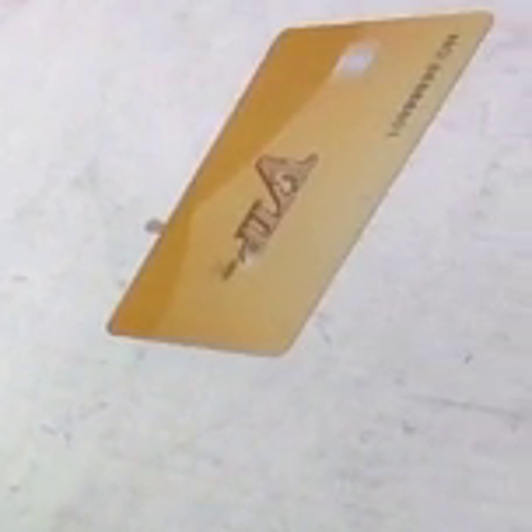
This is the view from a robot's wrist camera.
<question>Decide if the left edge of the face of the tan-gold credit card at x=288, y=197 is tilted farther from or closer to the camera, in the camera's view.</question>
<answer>Farther</answer>
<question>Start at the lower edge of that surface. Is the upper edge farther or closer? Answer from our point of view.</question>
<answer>Farther</answer>
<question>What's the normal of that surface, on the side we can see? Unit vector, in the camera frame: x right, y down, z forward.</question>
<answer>[-0.45, -0.52, -0.72]</answer>
